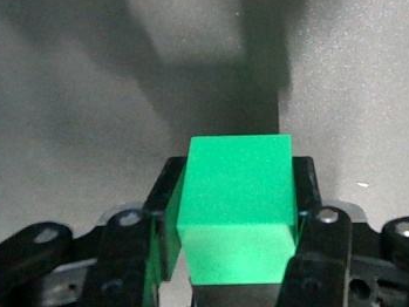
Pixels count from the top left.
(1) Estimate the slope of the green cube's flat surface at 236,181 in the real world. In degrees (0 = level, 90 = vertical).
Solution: 88 degrees.
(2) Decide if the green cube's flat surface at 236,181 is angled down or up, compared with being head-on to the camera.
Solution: Up.
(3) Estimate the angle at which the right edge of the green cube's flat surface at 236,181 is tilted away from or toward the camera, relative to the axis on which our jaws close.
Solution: 1 degree toward.
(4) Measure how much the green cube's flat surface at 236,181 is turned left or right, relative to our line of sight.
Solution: 6 degrees left.
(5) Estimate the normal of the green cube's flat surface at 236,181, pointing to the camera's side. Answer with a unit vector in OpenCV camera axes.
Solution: (-0.13, -0.62, -0.78)
